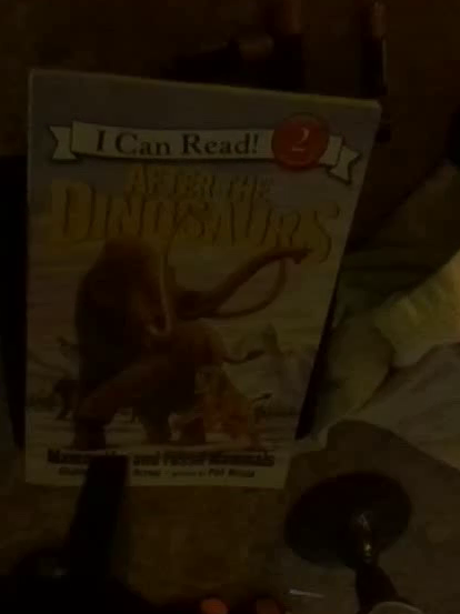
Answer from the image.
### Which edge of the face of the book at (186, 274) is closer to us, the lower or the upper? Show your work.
Normal (right, down, forward): (0.15, 0.53, -0.84)
Result: The upper edge

